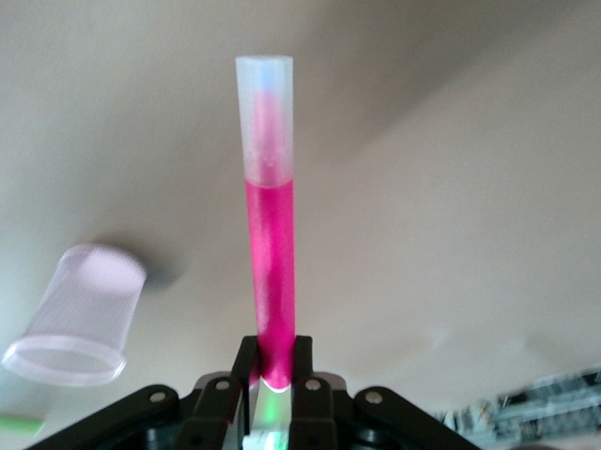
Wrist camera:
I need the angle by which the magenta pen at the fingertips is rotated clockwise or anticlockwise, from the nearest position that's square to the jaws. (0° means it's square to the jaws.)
0°.

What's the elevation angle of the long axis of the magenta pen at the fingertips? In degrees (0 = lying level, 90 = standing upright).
23°.

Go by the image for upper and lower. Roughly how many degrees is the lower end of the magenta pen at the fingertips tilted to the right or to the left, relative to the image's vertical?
To the right by 3°.

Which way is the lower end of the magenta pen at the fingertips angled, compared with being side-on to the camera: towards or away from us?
Away from us.

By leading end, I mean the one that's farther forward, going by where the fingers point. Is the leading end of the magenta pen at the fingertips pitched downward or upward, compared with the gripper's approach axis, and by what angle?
Downward by 72°.

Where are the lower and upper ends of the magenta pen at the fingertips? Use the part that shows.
(278, 390) and (262, 56)

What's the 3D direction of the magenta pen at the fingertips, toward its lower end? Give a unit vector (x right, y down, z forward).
(0.01, 0.91, 0.42)

